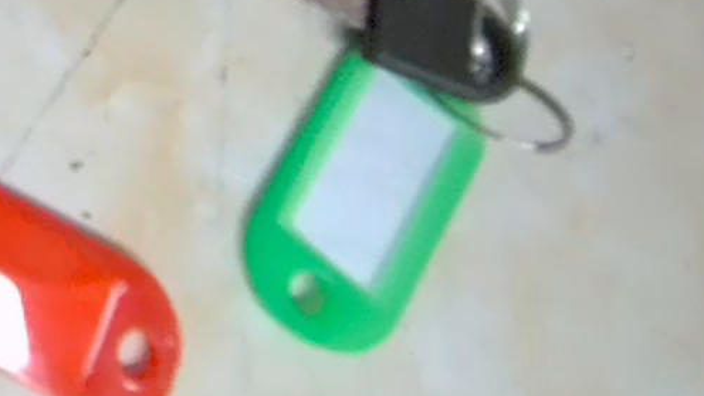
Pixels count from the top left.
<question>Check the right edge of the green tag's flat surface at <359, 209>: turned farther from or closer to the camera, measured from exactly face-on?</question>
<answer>Farther from the camera.</answer>
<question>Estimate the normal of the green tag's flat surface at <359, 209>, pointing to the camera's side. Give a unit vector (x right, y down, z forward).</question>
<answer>x=0.68, y=0.07, z=-0.73</answer>
